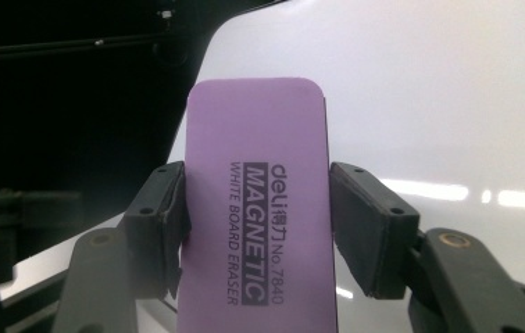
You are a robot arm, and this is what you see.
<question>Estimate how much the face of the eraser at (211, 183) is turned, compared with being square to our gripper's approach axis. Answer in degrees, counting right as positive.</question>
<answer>4</answer>
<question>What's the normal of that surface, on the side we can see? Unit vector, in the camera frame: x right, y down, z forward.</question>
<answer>(0.18, -0.08, -0.98)</answer>
